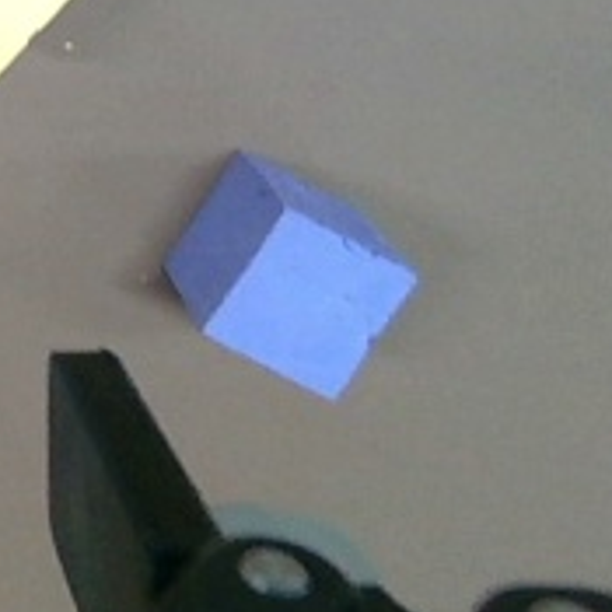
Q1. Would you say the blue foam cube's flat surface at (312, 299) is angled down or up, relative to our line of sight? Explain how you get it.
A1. Normal (right, down, forward): [0.29, 0.47, -0.84]
Result: down

